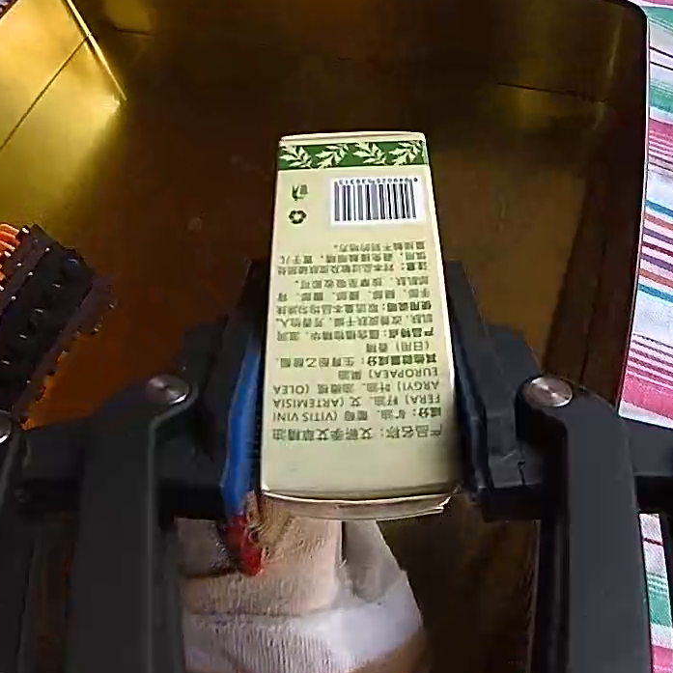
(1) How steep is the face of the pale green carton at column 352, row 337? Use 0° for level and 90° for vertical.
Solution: 8 degrees
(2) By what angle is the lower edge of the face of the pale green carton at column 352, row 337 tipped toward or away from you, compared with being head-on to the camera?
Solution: 23 degrees toward me
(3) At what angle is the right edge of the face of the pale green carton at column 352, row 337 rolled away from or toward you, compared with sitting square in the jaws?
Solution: 3 degrees toward me
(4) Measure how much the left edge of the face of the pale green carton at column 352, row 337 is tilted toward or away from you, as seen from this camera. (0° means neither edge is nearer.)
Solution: 3 degrees away from me
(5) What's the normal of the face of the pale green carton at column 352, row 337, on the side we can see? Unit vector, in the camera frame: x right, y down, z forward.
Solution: [-0.07, -0.39, -0.92]
